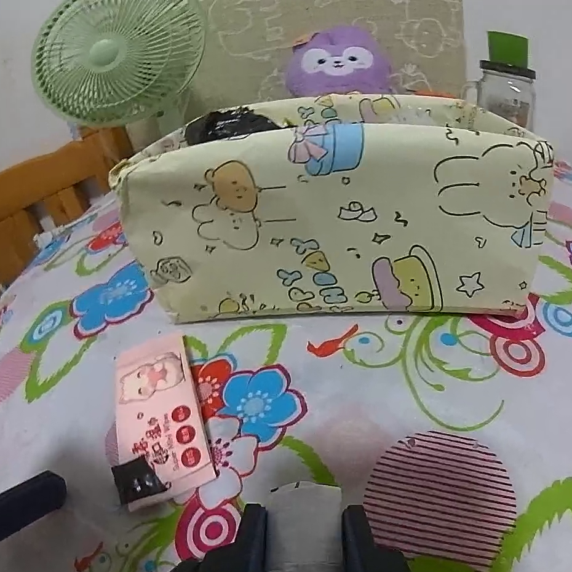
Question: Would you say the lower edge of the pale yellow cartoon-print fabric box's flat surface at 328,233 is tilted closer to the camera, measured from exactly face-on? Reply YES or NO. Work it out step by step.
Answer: Normal (right, down, forward): [-0.13, 0.62, -0.78]
Result: NO

